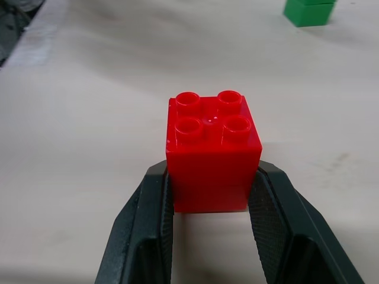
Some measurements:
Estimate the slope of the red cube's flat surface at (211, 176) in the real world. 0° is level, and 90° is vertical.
80 degrees
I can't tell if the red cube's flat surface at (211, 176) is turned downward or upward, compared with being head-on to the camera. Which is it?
Downward
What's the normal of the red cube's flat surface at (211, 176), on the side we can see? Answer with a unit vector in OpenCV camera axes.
[0.03, 0.64, -0.77]
